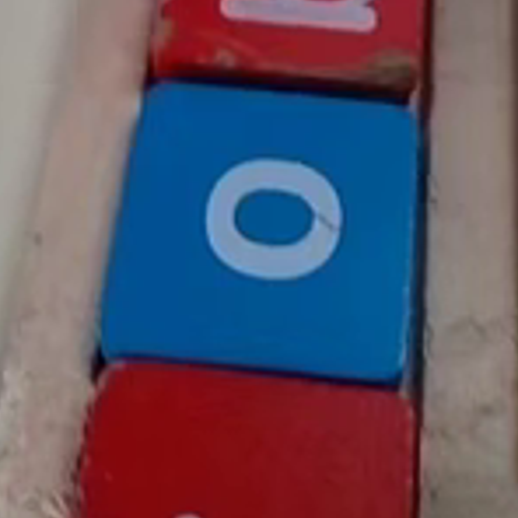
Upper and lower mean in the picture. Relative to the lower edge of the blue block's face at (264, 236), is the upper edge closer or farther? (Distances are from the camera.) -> Farther
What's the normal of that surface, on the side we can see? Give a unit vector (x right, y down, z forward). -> x=0.01, y=-0.41, z=-0.91
